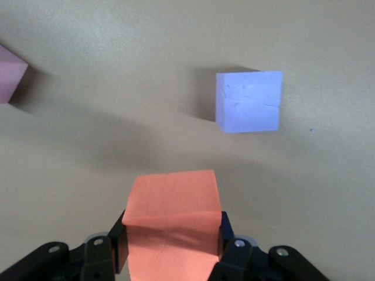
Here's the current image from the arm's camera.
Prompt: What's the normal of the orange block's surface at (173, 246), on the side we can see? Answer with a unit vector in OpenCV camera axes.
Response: [0.02, 0.30, -0.95]

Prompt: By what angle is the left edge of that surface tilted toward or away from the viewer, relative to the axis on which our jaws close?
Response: 2° toward.

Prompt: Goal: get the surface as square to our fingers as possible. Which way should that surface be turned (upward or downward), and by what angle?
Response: Turn it 13° up.

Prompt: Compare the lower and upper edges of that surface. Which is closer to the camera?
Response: Upper.

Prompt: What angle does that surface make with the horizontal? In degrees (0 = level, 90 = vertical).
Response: 2°.

